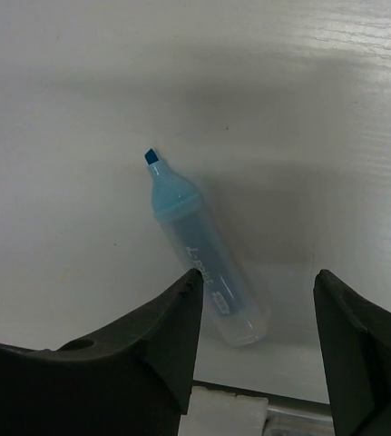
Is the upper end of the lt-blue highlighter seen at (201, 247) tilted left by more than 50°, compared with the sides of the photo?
Nope.

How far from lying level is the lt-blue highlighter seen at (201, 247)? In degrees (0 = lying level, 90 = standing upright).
1°.

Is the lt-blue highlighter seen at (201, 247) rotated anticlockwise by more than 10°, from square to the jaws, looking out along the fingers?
Yep.

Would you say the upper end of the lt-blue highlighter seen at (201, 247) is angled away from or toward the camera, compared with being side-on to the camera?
Toward.

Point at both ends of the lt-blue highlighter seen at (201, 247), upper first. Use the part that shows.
(148, 150) and (254, 342)

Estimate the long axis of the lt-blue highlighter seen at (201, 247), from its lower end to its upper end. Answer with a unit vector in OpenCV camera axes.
[-0.47, -0.87, -0.15]

